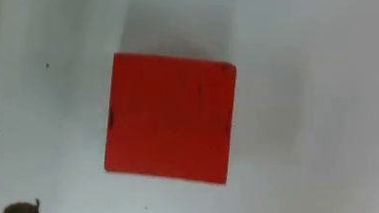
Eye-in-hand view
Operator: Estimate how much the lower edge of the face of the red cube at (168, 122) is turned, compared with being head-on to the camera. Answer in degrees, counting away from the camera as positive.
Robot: 3
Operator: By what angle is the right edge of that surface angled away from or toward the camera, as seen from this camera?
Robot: 2° away
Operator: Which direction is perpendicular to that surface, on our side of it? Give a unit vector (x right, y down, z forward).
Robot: (0.07, 0.03, -1.00)
